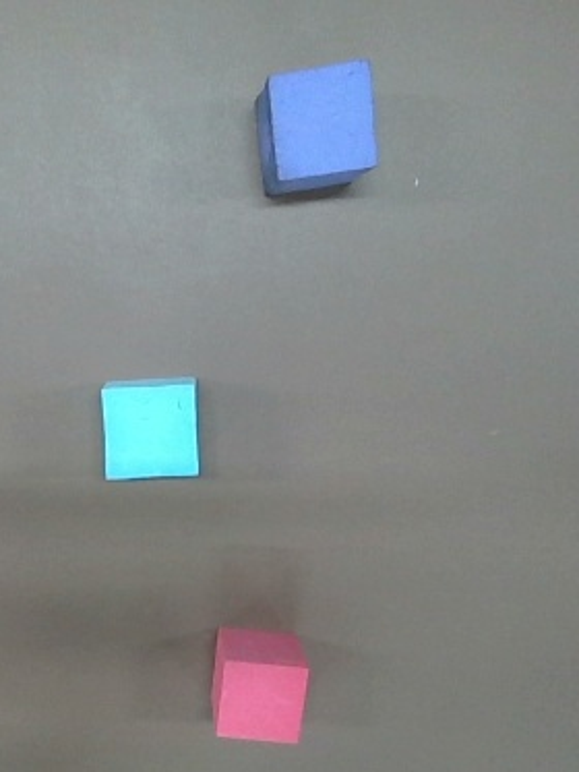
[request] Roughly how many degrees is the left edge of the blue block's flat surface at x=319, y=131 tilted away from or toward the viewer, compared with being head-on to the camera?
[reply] 8 degrees toward
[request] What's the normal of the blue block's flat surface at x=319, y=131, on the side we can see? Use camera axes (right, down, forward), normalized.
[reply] x=0.11, y=0.13, z=-0.99
